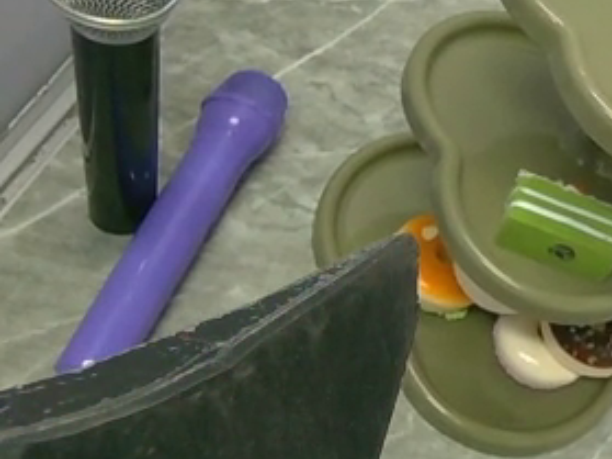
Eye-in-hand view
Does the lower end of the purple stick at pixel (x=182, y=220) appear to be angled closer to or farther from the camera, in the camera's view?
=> closer
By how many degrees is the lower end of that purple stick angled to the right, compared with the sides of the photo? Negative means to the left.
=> -31
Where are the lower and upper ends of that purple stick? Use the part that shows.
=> (x=84, y=380) and (x=269, y=77)
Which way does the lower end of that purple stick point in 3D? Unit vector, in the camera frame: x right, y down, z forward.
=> [-0.37, 0.83, -0.42]
